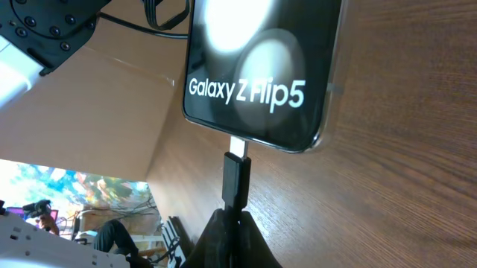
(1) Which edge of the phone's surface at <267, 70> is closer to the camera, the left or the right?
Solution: right
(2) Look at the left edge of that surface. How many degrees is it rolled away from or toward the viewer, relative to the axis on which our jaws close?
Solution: 47° away
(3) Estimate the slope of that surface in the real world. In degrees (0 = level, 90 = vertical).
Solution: 14°
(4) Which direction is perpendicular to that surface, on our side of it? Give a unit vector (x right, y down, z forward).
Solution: [-0.73, -0.03, -0.68]
